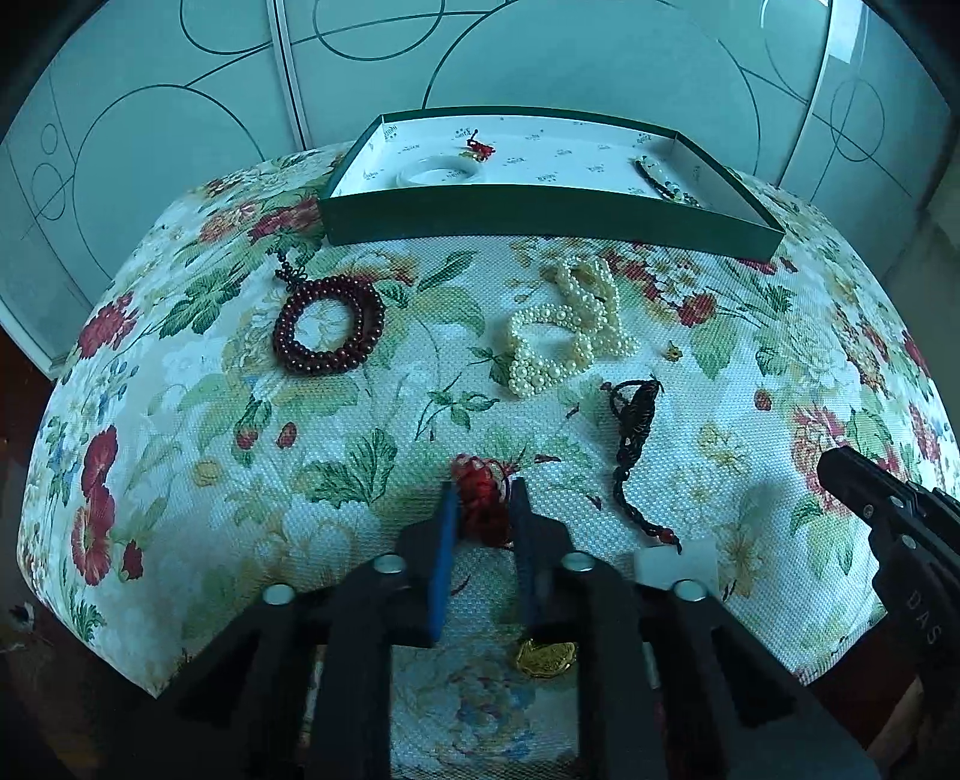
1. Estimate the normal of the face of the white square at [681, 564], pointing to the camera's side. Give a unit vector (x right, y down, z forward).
[-0.02, -0.54, -0.84]
